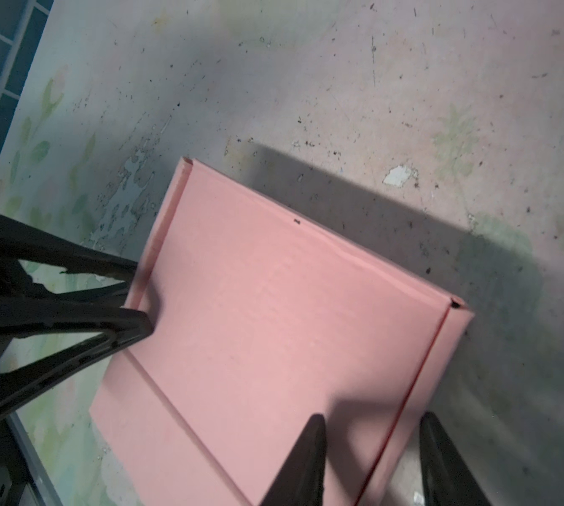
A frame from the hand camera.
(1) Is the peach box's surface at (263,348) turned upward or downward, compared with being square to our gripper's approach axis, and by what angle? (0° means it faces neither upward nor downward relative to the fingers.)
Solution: 36° up
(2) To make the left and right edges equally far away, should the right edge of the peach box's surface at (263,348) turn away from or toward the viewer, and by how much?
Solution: Turn it 44° away from the viewer
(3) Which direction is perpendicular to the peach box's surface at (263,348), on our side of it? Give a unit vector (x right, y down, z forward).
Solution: x=-0.65, y=-0.17, z=-0.74
